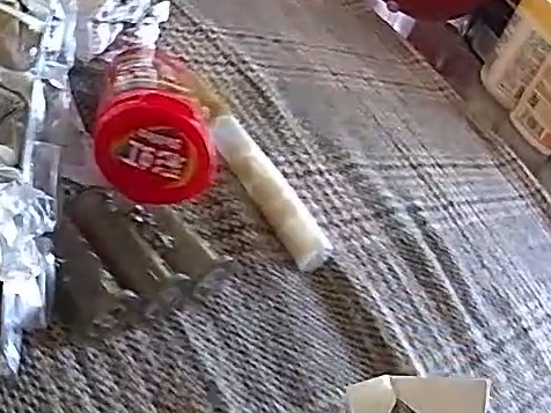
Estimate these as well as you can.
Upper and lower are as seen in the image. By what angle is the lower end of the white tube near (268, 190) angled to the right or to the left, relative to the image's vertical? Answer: Right by 37 deg
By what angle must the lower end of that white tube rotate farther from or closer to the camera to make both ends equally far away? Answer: Turn it farther from the camera by 28 deg
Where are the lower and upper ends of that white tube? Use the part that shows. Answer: (321, 264) and (212, 117)
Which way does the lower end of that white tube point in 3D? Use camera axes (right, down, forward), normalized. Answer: x=0.54, y=0.71, z=-0.45
